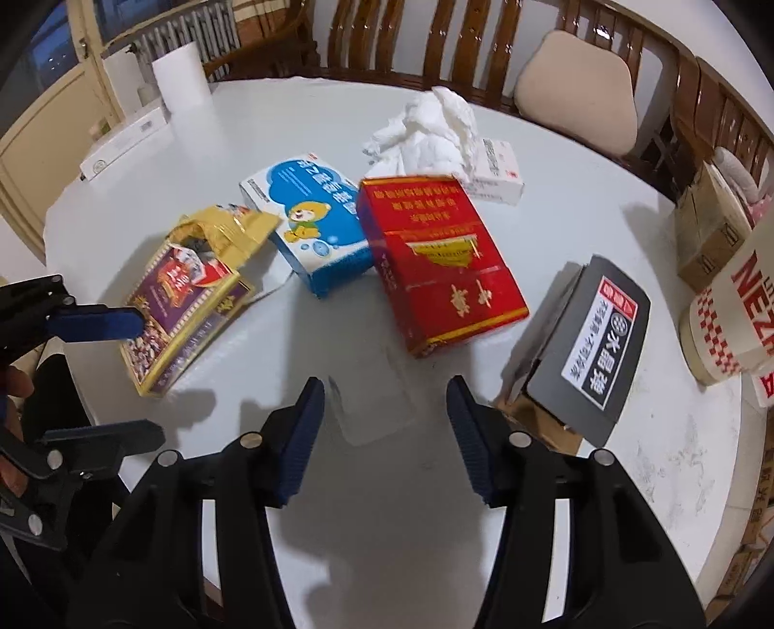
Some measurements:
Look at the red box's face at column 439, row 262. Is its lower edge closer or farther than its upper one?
Closer

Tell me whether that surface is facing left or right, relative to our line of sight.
Right

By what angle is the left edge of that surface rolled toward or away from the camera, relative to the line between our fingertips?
7 deg toward the camera

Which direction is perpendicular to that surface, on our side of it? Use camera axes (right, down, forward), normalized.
[0.13, -0.32, -0.94]

